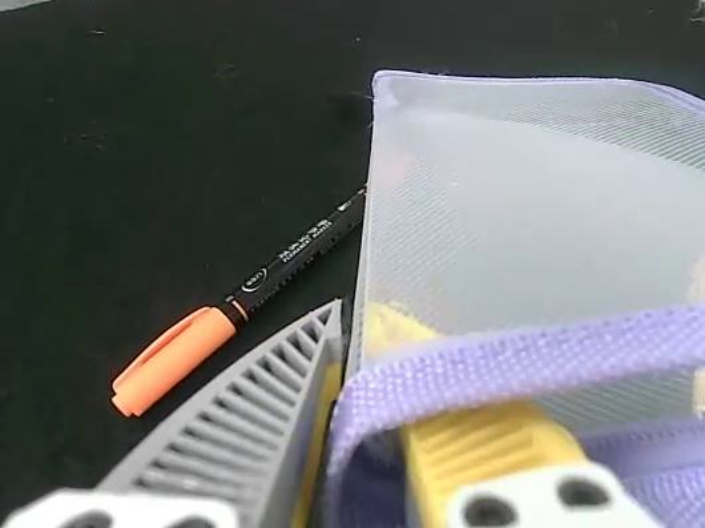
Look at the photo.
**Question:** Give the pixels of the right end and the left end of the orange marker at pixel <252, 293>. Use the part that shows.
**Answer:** <372, 197> and <114, 405>

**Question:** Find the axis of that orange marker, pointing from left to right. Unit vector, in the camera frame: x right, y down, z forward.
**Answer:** x=0.68, y=-0.59, z=0.44

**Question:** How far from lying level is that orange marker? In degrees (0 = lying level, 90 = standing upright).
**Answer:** 5 degrees.

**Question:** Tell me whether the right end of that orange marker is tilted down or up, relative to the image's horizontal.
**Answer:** Up.

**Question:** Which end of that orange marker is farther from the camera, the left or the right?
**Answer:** Right.

